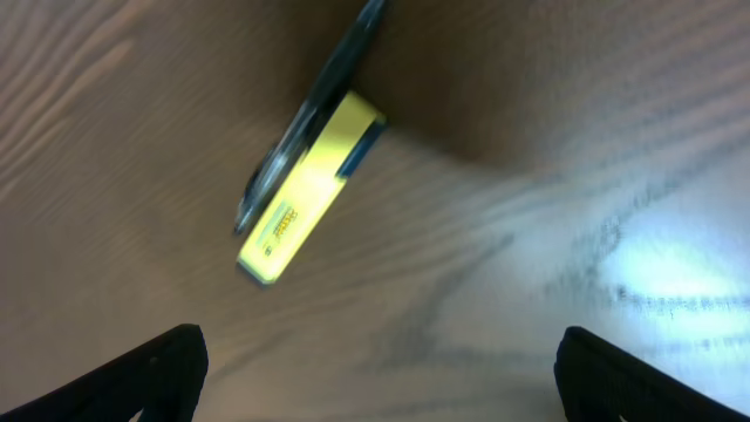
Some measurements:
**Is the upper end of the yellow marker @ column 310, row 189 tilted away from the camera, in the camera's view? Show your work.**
Ends: upper column 370, row 105; lower column 249, row 275
Axis, lower to upper (right, down, forward): (0.58, -0.68, -0.46)
Result: No.

